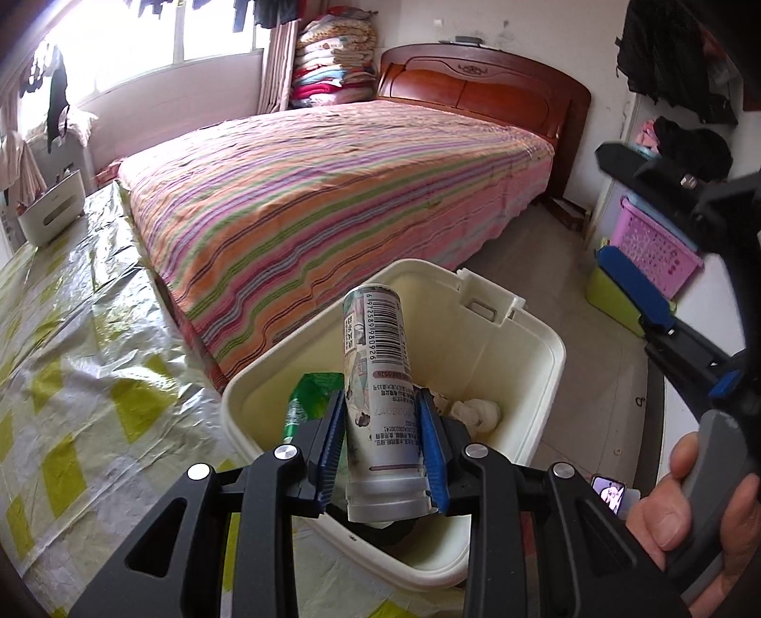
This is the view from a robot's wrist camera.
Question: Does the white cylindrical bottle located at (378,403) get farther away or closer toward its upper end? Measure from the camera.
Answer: farther away

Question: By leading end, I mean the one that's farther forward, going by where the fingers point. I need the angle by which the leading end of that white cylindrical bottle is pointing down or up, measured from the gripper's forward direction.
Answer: up by 44 deg

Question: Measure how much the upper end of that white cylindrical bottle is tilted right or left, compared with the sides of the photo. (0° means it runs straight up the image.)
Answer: left by 4 deg

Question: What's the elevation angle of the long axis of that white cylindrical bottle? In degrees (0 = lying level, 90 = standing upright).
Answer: 11 deg

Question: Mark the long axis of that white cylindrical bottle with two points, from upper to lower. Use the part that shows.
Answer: (370,284) and (387,521)

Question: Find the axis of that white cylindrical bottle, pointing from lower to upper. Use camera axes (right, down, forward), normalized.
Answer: [-0.07, -0.84, 0.54]

